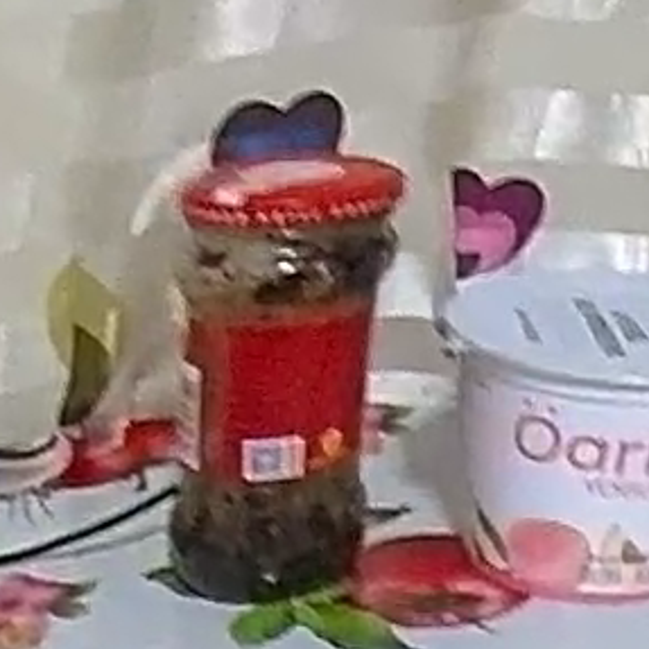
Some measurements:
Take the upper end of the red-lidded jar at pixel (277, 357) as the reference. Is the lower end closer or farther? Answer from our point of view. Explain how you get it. Ends: lower (271, 599); upper (300, 118)
Axis, upper to lower (right, down, forward): x=-0.01, y=0.95, z=0.31
Result: Farther.
